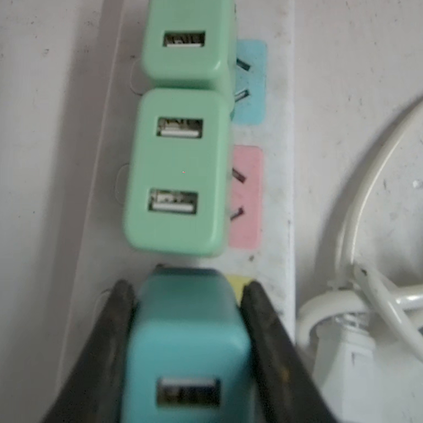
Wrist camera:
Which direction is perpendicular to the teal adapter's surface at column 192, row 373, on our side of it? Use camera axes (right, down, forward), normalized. x=0.05, y=0.21, z=-0.98
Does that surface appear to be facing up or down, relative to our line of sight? Down
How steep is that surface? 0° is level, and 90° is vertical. 18 deg
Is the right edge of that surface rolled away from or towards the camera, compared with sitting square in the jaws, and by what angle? 1 deg towards
